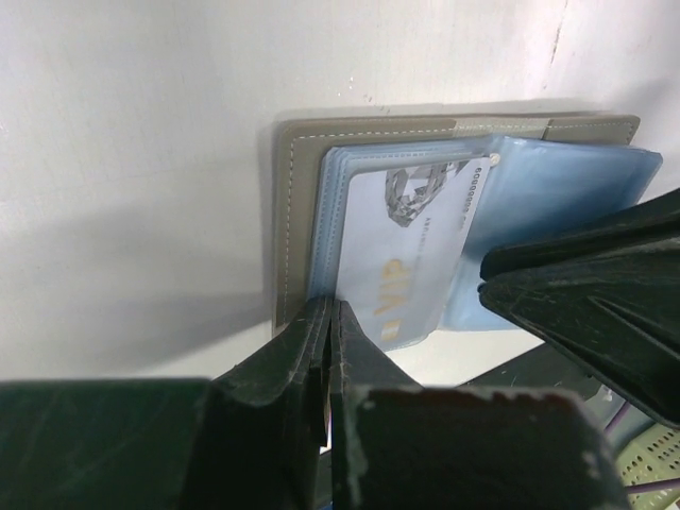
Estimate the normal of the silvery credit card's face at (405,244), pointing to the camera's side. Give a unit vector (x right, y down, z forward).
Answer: x=0.39, y=0.55, z=-0.74
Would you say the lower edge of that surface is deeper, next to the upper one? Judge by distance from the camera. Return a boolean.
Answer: True
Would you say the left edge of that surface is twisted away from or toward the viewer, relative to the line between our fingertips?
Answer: Toward the viewer.
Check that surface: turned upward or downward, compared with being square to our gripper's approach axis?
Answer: Upward.
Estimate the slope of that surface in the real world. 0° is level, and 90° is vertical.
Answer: 5°.
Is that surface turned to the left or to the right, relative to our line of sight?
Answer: To the right.
